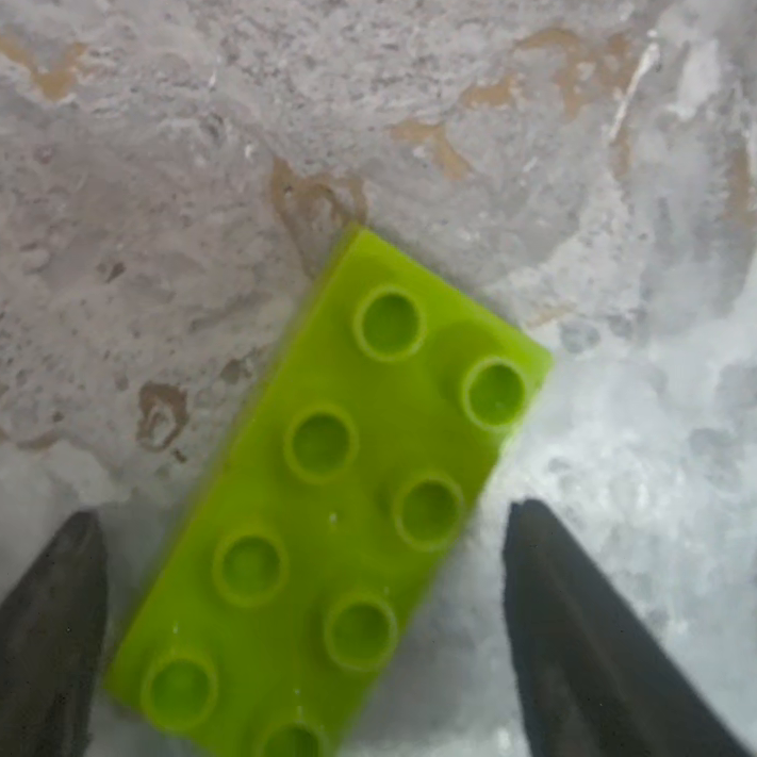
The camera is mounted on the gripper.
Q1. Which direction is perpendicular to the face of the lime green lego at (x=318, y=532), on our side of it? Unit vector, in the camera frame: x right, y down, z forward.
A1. (0.21, 0.26, -0.94)

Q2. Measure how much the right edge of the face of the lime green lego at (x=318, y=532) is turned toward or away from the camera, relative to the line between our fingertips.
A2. 6° away

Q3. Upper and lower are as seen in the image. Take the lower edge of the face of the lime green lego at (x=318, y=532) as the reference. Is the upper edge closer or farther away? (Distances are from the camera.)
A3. closer

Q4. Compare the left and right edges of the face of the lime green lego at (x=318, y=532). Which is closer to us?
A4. left

